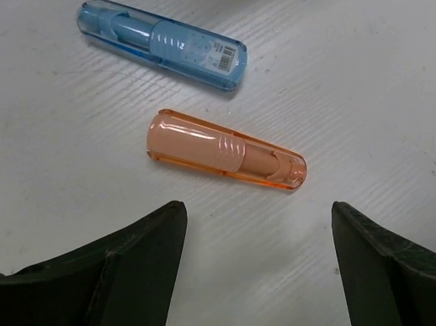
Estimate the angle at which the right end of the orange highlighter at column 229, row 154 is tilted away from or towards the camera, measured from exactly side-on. 6° away from the camera.
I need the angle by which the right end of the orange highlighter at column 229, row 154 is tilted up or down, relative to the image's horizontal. 15° down.
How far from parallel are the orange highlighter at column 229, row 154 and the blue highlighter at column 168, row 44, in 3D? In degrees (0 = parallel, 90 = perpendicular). 7°.
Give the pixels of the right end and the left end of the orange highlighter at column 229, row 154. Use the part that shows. column 306, row 175 and column 147, row 133
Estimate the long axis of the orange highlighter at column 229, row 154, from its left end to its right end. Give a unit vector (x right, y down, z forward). (0.97, 0.25, 0.07)
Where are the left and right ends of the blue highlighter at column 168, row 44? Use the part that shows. column 78, row 10 and column 244, row 72
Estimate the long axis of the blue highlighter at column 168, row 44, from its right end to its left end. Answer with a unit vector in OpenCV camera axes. (-0.95, -0.32, 0.03)
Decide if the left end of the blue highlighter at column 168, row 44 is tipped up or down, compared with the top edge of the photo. Up.
